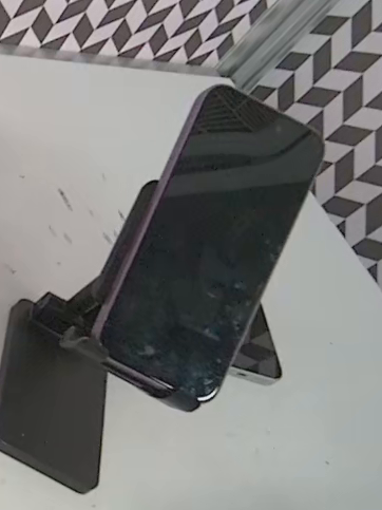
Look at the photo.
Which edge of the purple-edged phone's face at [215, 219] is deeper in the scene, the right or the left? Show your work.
Normal (right, down, forward): (0.44, 0.06, -0.90)
Result: Right.
